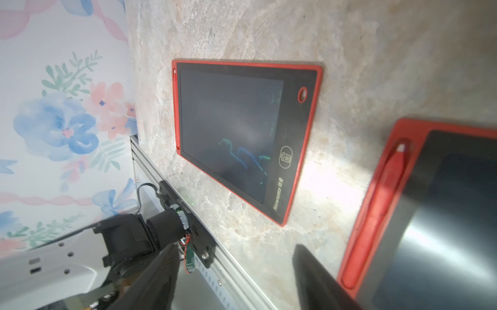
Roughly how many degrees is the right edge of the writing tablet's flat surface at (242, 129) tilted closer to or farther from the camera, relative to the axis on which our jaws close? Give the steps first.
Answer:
Normal (right, down, forward): (-0.67, 0.23, -0.71)
Line between the fingertips: (1.00, 0.01, 0.05)
Result: Closer to the camera by 44 degrees.
